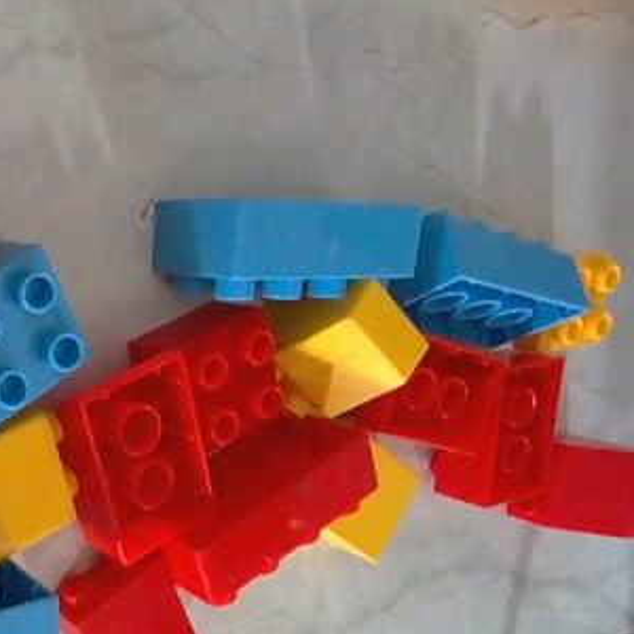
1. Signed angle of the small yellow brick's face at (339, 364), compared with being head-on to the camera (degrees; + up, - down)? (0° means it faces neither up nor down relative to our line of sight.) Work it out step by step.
Normal (right, down, forward): (0.17, 0.64, -0.75)
Result: -44
